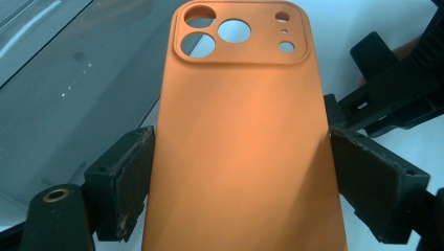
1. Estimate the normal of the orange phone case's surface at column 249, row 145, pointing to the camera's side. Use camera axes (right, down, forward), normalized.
[0.00, -0.33, -0.94]
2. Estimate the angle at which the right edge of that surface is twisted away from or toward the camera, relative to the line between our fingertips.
0°
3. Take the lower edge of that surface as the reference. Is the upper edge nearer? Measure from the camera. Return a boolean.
false
